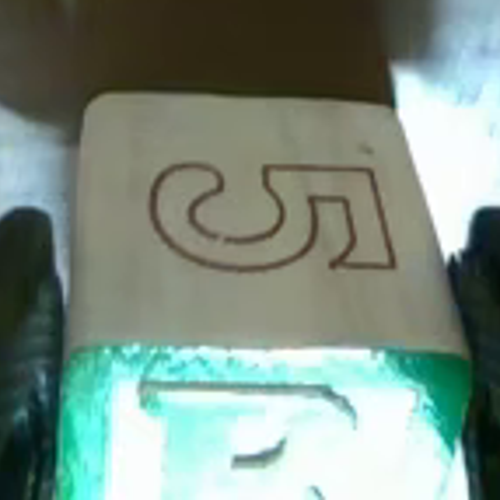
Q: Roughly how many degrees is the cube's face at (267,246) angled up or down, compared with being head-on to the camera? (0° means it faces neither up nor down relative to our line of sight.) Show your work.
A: Normal (right, down, forward): x=0.04, y=-0.70, z=-0.72
Result: 44° up
